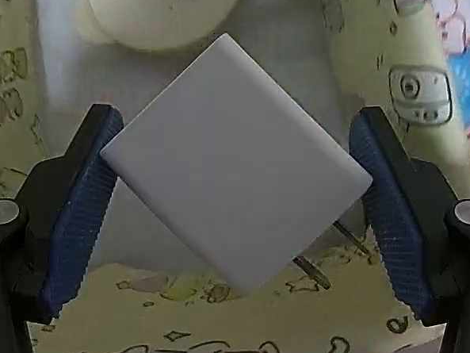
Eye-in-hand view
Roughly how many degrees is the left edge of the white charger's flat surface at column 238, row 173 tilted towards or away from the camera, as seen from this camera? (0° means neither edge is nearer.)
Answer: Away by 3 degrees
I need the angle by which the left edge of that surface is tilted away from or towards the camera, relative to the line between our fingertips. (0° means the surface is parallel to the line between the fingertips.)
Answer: Away by 3 degrees
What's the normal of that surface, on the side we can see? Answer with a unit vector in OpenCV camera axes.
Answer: (-0.05, 0.12, -0.99)
